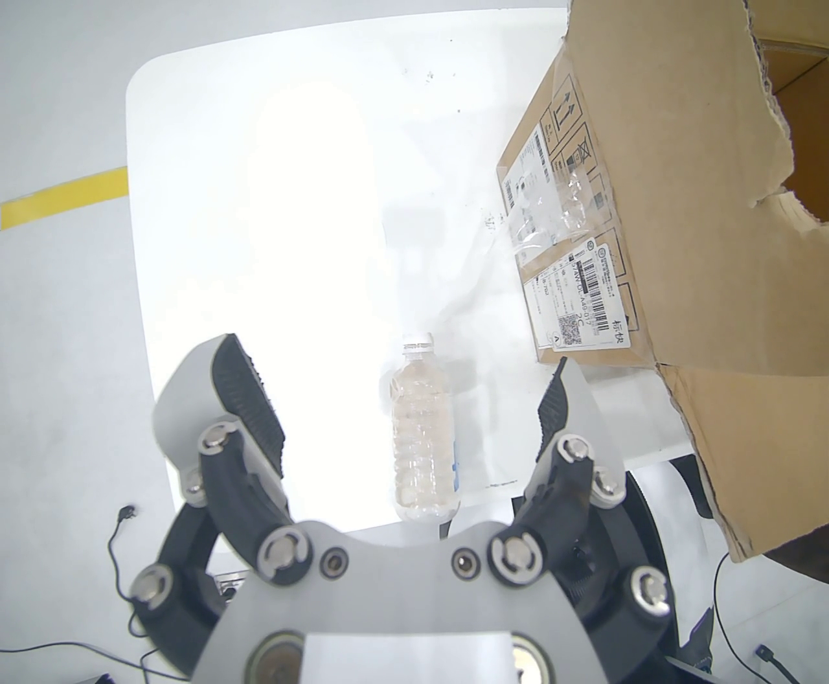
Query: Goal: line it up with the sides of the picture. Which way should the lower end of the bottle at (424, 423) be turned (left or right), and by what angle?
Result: turn it 6° left
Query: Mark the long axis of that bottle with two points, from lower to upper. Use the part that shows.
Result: (434, 524) and (415, 334)
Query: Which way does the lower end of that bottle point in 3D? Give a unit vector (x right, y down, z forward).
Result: x=0.09, y=0.95, z=-0.31
